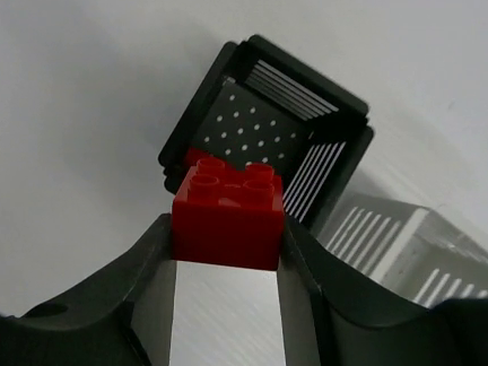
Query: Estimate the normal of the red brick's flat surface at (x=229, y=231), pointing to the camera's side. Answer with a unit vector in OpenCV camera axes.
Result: x=-0.06, y=0.40, z=-0.92
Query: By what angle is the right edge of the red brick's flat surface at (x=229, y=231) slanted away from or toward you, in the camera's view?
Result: 6 degrees toward me
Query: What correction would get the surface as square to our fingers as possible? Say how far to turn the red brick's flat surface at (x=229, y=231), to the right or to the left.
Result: turn it 6 degrees to the right
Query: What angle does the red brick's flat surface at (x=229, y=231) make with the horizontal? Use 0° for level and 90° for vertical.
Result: 22 degrees
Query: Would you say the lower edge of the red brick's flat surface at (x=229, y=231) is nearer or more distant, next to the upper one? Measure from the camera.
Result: more distant
